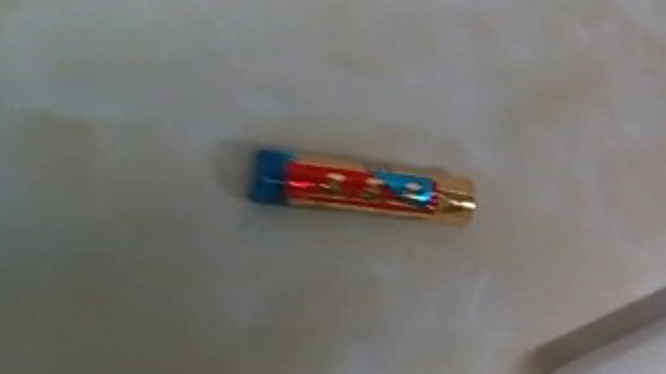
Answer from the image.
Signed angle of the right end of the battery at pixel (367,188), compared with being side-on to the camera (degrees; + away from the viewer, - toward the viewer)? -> 15
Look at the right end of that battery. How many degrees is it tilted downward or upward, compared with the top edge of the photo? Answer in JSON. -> {"direction": "down", "degrees": 7}
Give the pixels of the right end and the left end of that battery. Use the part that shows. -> (475,200) and (252,175)
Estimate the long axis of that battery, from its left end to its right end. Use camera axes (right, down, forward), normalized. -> [0.97, 0.10, 0.22]
